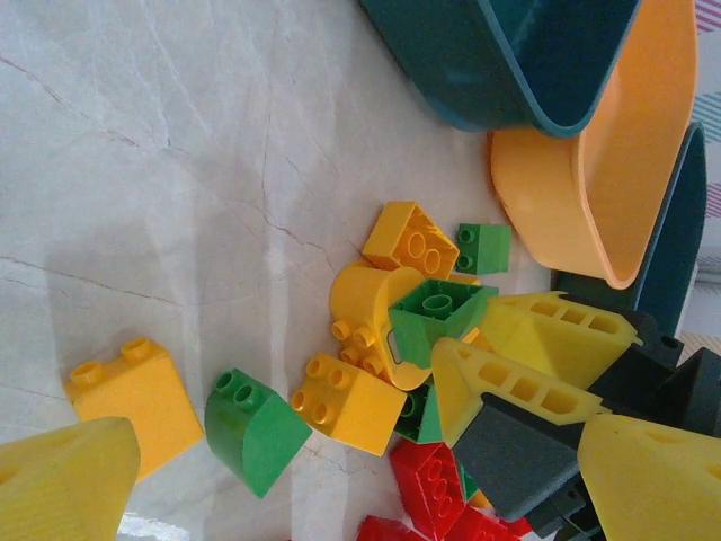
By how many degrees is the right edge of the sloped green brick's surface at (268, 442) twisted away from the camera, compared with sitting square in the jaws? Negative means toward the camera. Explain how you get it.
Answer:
Normal (right, down, forward): [0.68, 0.11, -0.73]
Line between the fingertips: [1.00, -0.01, 0.01]
Result: 42
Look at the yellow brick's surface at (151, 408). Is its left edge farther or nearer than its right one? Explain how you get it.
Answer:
Normal (right, down, forward): [0.67, 0.12, -0.73]
Result: nearer
